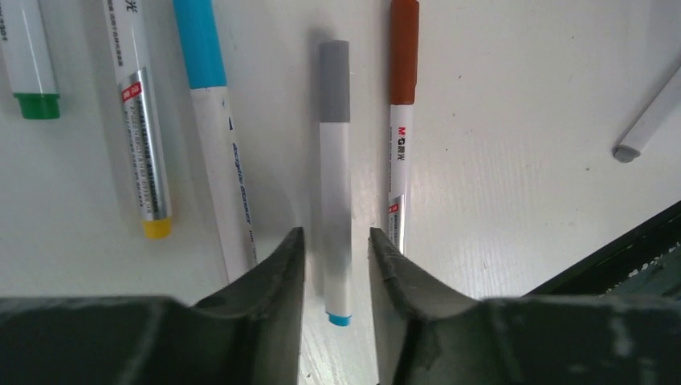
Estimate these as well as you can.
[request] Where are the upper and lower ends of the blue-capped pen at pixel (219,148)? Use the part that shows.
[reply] (193,0) and (242,278)
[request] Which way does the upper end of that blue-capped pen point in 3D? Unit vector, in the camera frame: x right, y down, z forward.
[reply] x=-0.05, y=-0.93, z=-0.35
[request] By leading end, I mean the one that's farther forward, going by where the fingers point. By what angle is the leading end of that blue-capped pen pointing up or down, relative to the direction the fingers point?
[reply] 60° up
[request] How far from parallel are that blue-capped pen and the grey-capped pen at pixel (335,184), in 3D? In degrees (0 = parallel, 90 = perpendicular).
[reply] 8°
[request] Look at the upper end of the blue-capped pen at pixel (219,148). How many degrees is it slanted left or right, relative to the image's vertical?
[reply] 10° left
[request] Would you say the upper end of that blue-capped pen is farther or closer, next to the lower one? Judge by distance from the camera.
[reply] closer
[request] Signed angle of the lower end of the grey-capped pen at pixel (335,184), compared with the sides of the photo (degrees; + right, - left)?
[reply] 1
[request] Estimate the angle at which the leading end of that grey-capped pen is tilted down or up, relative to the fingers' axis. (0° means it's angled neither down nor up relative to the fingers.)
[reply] 53° up
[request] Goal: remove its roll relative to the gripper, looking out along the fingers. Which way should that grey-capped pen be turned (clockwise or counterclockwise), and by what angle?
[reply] turn it 1° clockwise
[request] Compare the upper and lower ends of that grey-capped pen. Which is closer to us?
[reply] upper
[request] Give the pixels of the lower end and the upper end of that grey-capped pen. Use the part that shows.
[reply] (338,326) and (332,40)
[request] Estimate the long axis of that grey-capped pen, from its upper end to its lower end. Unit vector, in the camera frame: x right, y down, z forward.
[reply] x=0.02, y=0.97, z=0.22
